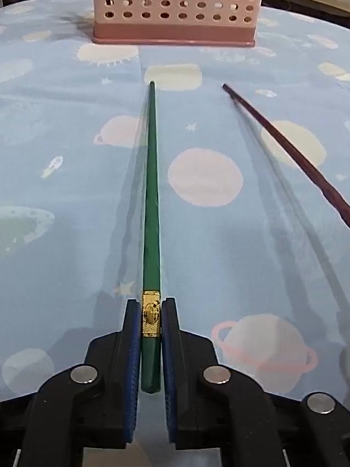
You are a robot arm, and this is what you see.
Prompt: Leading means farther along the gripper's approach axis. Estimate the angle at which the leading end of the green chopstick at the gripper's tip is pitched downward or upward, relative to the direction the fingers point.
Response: Upward by 29°

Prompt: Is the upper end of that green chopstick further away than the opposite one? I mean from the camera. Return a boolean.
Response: True

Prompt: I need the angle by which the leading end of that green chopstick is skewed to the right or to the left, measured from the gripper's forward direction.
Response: 0°

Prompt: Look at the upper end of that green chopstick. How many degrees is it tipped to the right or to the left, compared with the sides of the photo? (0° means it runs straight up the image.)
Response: 0°

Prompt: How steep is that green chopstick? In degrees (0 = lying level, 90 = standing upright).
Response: 9°

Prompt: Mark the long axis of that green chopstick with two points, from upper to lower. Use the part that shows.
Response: 151,82 and 151,392

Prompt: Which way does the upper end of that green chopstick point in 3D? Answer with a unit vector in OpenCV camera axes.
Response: [-0.05, -0.73, 0.69]

